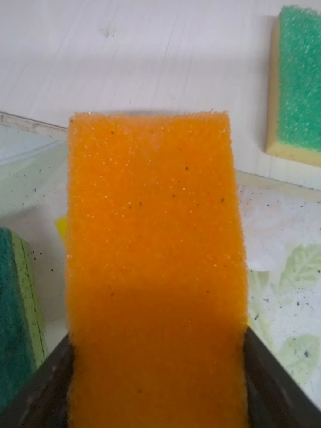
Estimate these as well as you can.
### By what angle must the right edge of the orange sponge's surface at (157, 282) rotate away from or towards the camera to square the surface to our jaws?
Turn it towards the camera by 3°.

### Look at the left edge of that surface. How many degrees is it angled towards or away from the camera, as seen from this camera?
Towards by 3°.

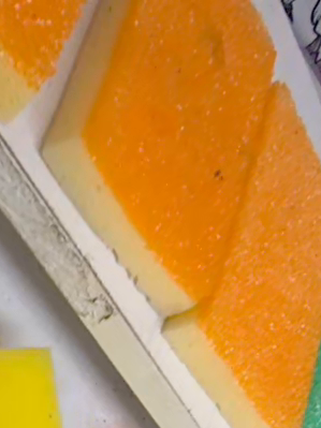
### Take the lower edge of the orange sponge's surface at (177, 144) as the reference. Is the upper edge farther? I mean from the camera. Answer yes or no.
Yes.

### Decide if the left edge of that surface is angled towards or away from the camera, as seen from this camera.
Towards.

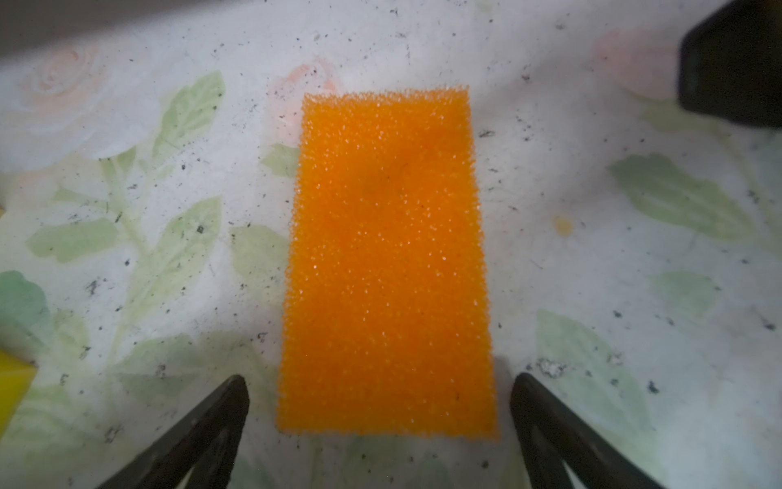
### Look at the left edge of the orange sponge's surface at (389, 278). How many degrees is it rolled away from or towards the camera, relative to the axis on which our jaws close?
Away by 4°.

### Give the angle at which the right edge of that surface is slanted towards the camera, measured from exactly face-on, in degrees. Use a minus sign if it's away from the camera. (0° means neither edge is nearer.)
2

